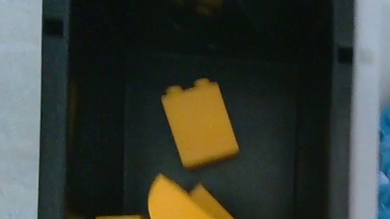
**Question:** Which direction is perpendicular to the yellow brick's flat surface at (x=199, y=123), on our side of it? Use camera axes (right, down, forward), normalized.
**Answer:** x=-0.07, y=-0.25, z=-0.97

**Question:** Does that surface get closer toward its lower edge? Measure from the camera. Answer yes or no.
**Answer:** Yes.

